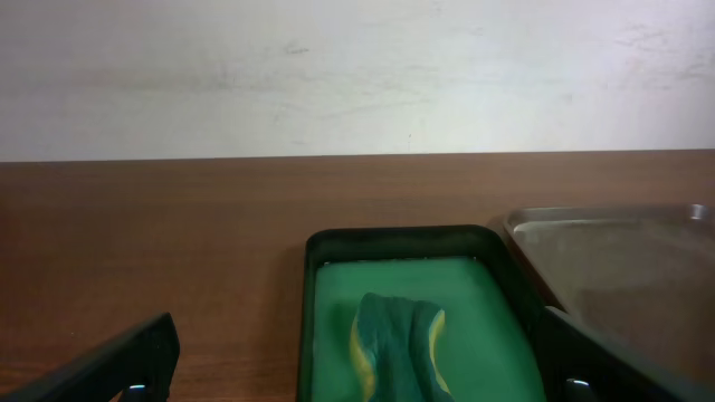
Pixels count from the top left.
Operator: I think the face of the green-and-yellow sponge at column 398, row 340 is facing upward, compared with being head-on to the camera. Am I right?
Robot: yes
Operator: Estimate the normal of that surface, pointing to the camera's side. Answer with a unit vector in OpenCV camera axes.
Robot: (-0.07, -0.75, -0.65)
